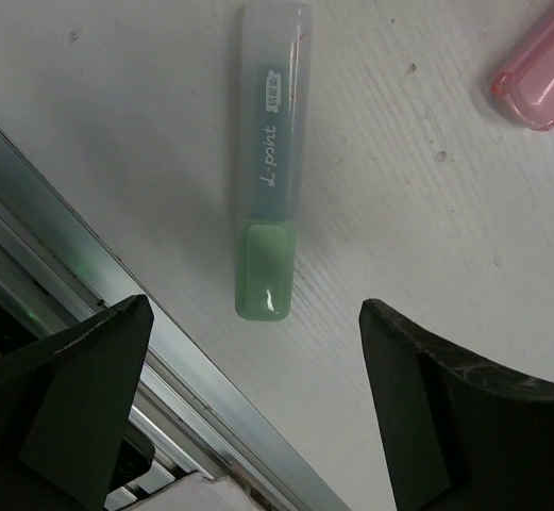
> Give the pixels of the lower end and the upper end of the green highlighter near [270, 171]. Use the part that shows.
[262, 321] and [279, 0]
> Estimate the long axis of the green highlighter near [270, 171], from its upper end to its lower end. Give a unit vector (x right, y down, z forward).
x=-0.06, y=0.96, z=0.27
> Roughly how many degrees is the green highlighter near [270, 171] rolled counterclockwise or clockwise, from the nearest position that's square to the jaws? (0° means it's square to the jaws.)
Clockwise by 4°.
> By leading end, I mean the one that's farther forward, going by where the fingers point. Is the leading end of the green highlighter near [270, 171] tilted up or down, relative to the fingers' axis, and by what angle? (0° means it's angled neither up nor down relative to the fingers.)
Up by 56°.
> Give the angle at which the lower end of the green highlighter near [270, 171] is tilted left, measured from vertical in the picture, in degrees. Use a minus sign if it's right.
3
